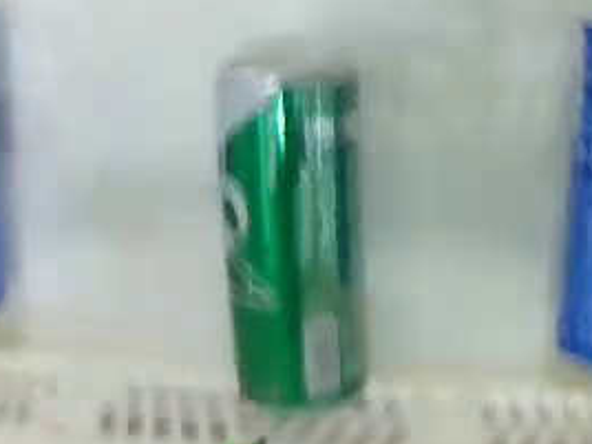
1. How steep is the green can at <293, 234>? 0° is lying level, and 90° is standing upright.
1 deg
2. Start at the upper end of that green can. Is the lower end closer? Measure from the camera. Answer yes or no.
No
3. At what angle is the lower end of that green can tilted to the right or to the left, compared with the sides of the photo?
To the right by 4 deg
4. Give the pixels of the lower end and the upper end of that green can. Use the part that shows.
<307, 409> and <284, 59>
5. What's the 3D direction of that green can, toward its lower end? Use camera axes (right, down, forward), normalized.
[0.06, 0.96, 0.26]
